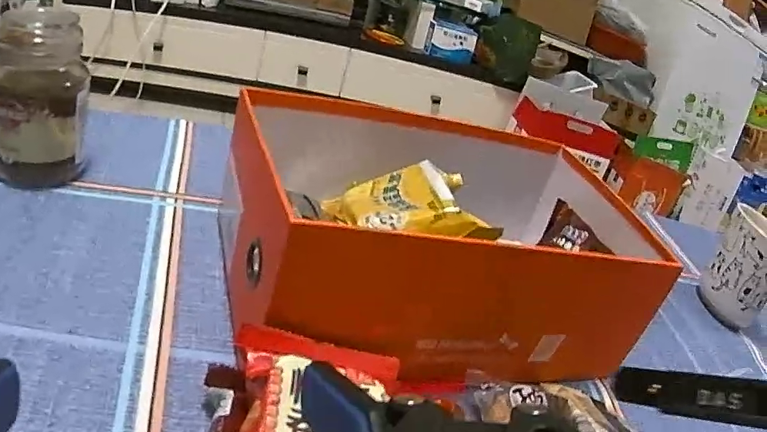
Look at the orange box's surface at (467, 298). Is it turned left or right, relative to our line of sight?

right

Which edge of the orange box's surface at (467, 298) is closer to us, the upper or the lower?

upper

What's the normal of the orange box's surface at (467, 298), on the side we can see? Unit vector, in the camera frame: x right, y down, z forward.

(0.31, 0.53, -0.79)

